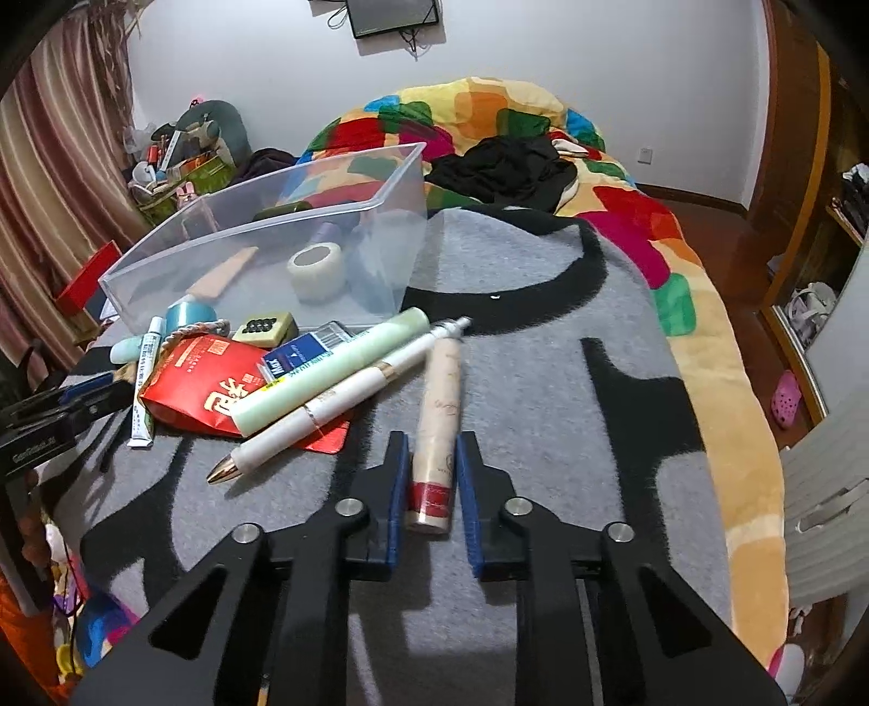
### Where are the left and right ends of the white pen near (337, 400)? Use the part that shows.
(209, 484) and (468, 316)

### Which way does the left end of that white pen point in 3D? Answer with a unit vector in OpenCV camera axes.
[-0.73, 0.48, -0.48]

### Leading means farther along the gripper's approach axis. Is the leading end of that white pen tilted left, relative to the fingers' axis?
Nope

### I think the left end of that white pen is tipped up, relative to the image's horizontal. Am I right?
Nope

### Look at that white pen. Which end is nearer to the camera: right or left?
The left end

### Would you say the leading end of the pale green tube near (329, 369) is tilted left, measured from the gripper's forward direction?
Nope

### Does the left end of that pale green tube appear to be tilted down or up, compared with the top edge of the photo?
Down

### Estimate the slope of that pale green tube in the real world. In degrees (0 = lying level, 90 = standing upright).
8 degrees

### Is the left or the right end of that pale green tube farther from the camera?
The right end

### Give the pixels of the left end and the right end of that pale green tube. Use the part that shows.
(235, 424) and (426, 316)

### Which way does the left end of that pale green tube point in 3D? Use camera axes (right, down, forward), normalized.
[-0.71, 0.44, -0.55]

